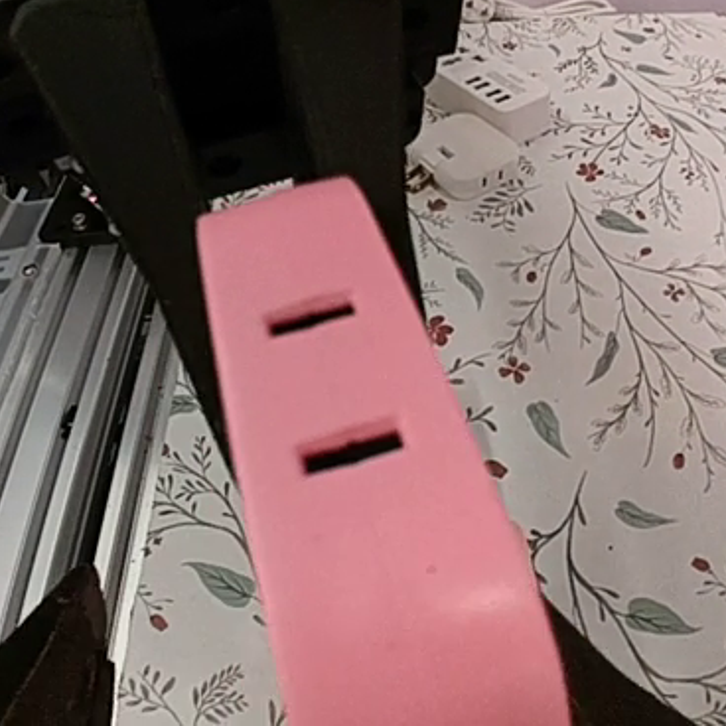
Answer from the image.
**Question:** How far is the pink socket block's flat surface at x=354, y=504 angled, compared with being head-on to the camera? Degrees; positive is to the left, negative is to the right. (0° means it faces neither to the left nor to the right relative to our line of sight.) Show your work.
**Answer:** Normal (right, down, forward): [-0.08, -0.62, -0.78]
Result: 6

